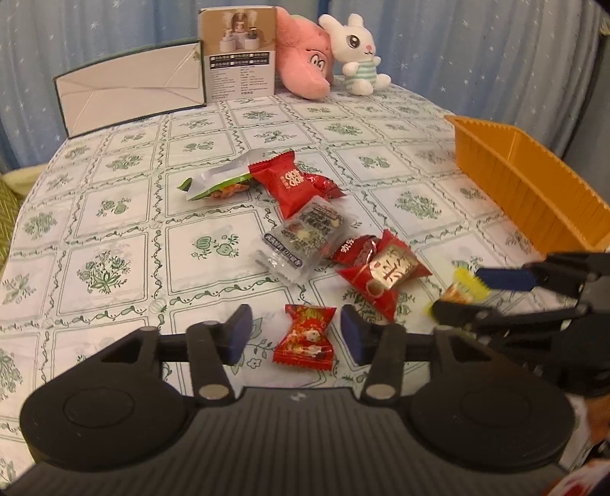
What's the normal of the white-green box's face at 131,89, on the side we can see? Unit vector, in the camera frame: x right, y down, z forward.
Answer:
[0.38, 0.65, -0.66]
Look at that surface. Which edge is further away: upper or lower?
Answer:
lower
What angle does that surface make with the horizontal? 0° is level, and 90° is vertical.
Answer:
85°
